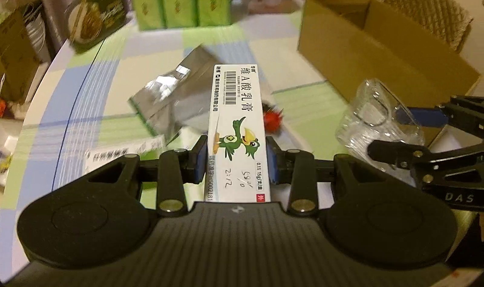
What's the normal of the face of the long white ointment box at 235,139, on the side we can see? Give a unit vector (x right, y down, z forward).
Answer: [-0.02, -0.50, -0.87]
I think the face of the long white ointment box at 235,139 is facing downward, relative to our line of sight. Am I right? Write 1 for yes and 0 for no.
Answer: 0
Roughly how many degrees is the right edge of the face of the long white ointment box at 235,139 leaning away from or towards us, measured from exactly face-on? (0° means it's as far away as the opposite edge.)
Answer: 3° towards us.
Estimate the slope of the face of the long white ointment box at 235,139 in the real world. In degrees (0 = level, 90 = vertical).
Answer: 6°.
